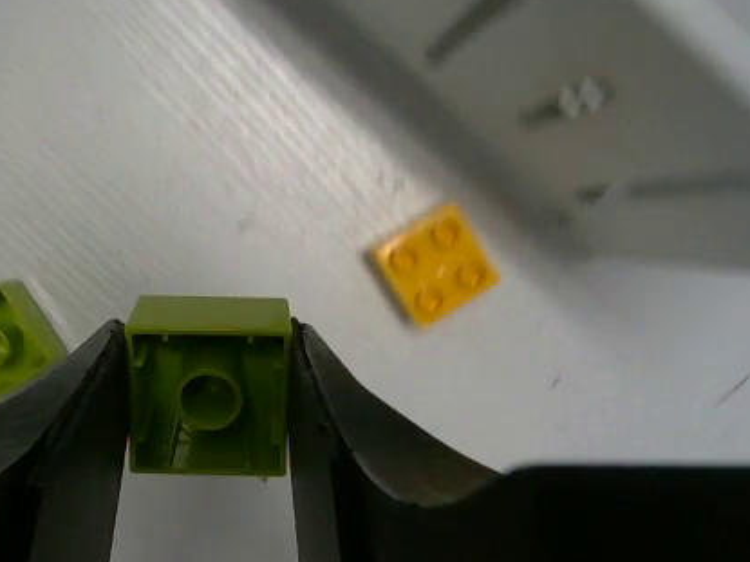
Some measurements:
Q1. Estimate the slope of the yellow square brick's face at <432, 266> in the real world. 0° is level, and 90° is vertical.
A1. 1 deg

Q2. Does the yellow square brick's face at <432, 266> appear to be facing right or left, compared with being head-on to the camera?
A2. right

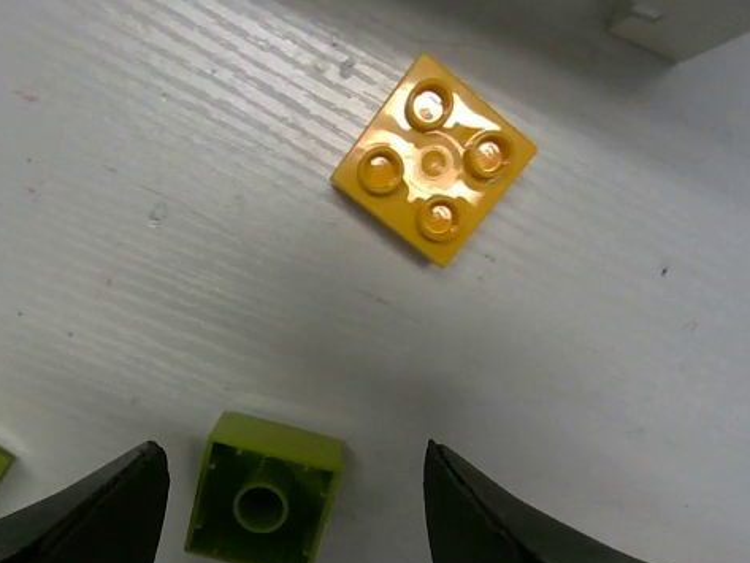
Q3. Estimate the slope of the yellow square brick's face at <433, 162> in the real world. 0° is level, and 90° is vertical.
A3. 2 deg

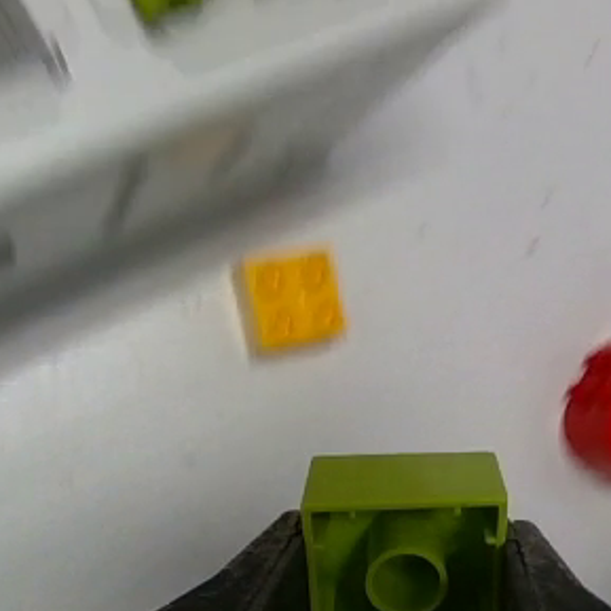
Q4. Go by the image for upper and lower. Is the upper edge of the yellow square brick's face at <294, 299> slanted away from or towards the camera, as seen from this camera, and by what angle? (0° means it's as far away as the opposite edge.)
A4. 7 deg away

